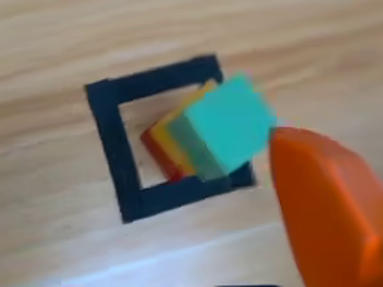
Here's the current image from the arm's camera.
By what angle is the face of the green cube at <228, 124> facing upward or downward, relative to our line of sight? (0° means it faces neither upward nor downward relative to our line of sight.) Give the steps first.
Normal (right, down, forward): [0.28, -0.12, -0.95]
Result: 9 degrees upward
